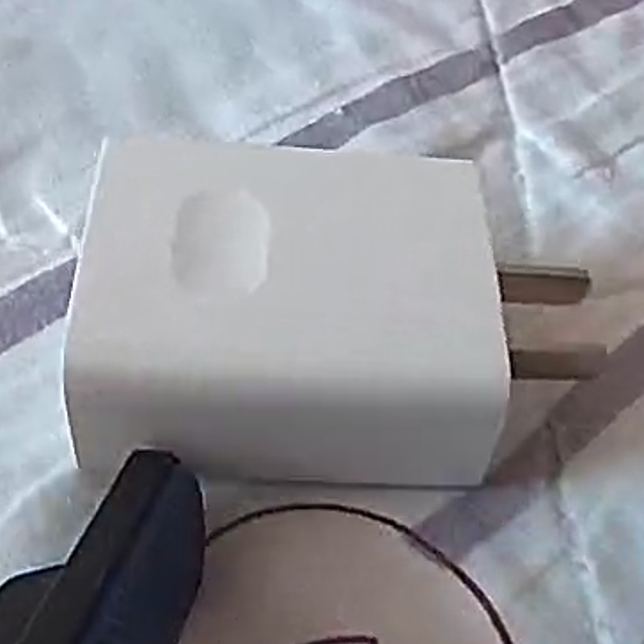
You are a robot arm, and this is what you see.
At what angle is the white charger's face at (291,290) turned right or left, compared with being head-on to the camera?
3 degrees right
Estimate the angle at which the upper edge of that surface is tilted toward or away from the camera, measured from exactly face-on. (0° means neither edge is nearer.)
38 degrees away
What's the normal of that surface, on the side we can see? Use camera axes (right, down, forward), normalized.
[0.06, -0.59, -0.81]
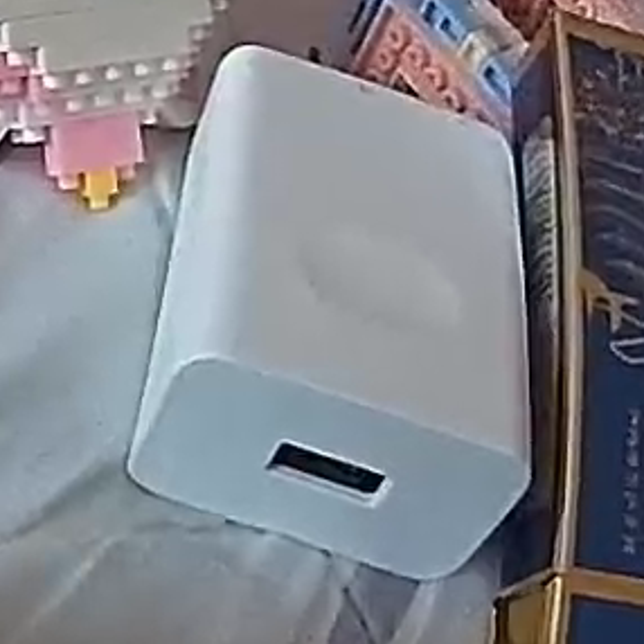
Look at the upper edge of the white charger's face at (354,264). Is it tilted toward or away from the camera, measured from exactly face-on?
away
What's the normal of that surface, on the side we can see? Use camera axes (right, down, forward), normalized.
[0.37, -0.63, -0.69]
